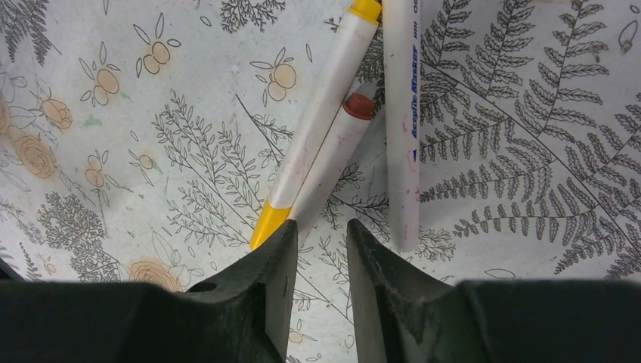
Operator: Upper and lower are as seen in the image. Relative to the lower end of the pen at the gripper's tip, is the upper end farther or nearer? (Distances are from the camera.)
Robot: nearer
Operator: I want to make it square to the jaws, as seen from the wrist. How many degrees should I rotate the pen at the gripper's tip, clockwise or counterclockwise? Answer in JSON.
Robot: {"turn": "counterclockwise", "degrees": 25}
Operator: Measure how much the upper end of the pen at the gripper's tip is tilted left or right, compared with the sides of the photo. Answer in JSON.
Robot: {"direction": "right", "degrees": 27}
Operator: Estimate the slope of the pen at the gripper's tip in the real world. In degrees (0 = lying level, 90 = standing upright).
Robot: 2 degrees
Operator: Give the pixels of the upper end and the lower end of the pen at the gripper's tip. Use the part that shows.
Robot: (369, 87) and (290, 240)
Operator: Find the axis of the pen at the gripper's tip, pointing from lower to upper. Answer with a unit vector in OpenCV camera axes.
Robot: (0.40, -0.78, -0.48)
